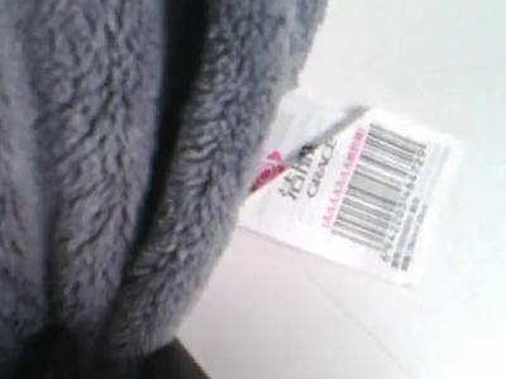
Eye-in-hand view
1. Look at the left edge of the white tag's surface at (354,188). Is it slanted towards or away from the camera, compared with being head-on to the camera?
Towards.
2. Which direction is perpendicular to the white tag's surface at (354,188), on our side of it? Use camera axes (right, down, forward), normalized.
[0.18, 0.04, -0.98]
